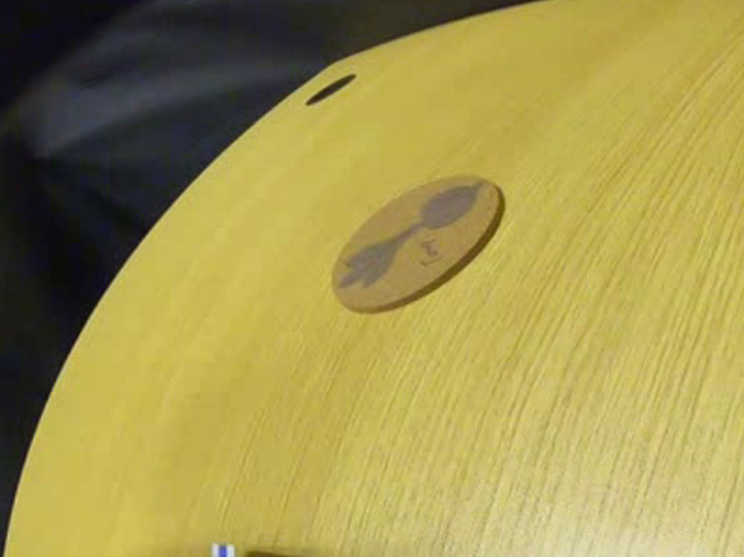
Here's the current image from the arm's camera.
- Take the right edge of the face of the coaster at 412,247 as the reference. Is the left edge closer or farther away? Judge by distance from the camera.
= Farther away
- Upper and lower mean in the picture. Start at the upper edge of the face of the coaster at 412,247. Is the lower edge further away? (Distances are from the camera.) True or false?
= False
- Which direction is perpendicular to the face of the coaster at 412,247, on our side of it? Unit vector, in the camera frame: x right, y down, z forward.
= (-0.58, -0.58, -0.57)
